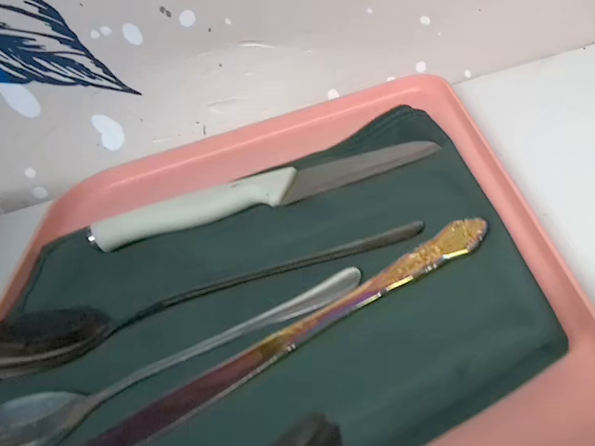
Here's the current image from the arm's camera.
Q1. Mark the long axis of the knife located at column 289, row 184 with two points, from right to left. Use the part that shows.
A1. column 439, row 146 and column 88, row 235

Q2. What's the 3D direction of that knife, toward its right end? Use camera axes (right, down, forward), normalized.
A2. [0.94, -0.24, -0.24]

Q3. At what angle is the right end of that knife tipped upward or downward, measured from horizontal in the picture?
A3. Upward by 14 deg

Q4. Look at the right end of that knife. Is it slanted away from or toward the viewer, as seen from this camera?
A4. Toward the viewer

